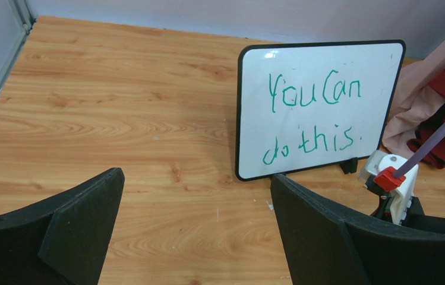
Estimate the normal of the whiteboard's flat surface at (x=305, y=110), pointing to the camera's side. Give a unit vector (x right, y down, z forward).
[0.36, 0.36, -0.86]
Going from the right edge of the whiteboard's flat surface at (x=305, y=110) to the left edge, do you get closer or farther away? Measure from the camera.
Closer
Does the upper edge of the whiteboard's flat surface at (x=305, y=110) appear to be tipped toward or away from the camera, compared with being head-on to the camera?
Toward the camera
